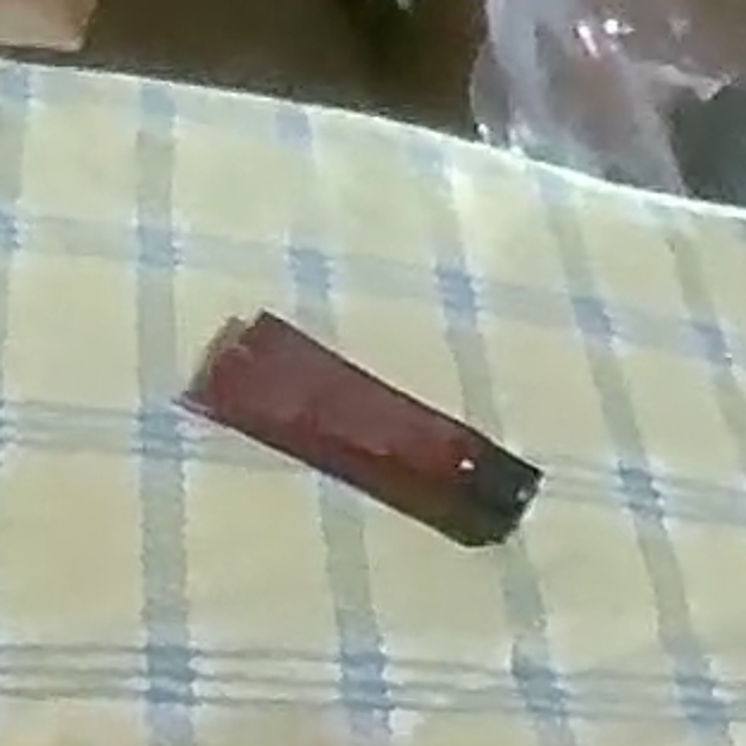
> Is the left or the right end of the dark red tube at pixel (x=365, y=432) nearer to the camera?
right
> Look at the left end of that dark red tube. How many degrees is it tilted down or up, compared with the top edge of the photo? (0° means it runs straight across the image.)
up by 30°
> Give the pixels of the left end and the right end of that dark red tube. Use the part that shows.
(x=208, y=344) and (x=521, y=522)
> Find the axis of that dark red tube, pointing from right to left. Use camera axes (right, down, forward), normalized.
(-0.84, -0.48, 0.25)
